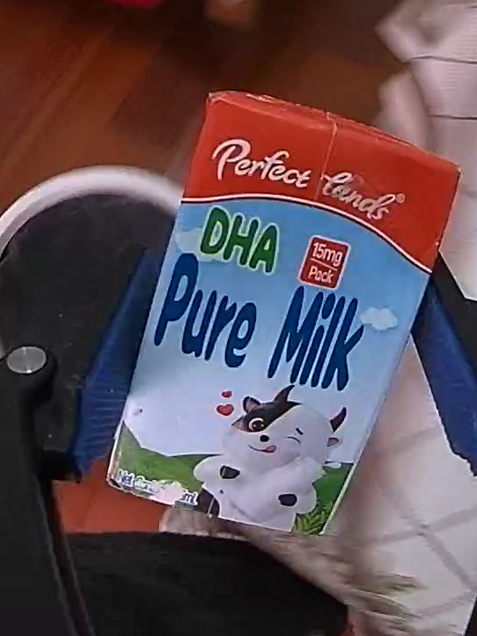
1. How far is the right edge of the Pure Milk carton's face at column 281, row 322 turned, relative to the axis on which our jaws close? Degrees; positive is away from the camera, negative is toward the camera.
1
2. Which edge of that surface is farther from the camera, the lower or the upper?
Lower
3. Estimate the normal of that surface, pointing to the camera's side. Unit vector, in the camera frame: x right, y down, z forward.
x=-0.04, y=0.22, z=-0.97
